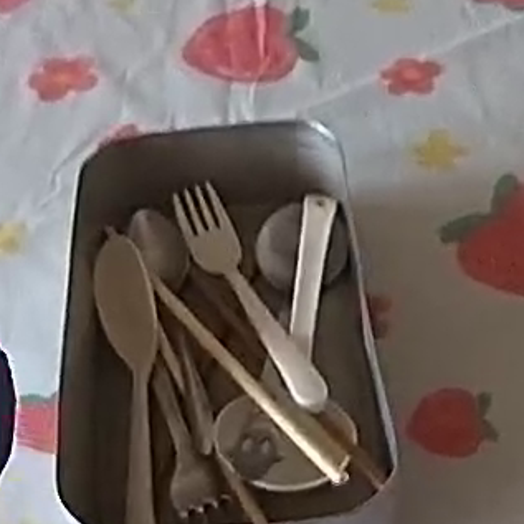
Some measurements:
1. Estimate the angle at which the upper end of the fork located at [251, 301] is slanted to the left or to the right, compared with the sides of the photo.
left by 33 degrees
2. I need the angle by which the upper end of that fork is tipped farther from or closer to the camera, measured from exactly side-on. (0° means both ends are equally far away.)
farther by 52 degrees
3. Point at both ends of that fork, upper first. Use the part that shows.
[182, 190] and [322, 409]
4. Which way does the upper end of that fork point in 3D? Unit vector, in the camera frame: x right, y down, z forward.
[-0.35, -0.51, 0.79]
